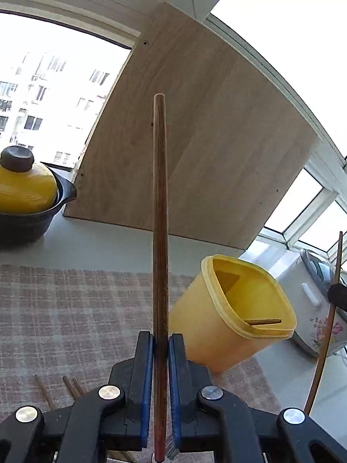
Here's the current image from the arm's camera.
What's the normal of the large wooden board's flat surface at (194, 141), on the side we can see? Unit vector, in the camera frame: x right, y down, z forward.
x=0.45, y=0.58, z=-0.68

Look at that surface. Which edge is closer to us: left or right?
left

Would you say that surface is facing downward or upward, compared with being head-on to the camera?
down

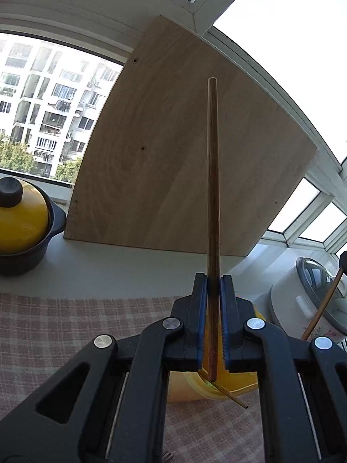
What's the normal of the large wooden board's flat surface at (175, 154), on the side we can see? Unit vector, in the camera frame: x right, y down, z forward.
x=0.37, y=0.62, z=-0.69

